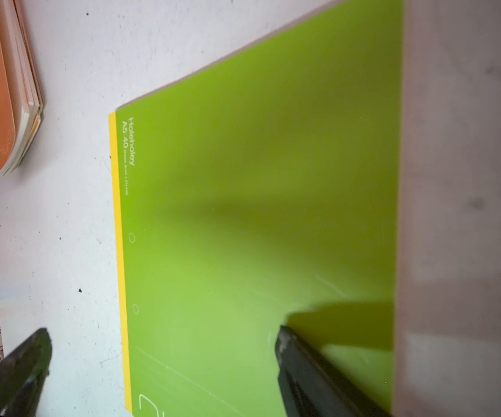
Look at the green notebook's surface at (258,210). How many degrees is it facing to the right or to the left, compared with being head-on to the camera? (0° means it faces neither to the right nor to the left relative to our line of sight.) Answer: 22 degrees left
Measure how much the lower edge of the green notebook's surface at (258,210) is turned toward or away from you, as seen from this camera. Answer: 7 degrees away
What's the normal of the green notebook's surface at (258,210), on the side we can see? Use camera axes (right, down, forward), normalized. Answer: x=-0.40, y=0.10, z=-0.91
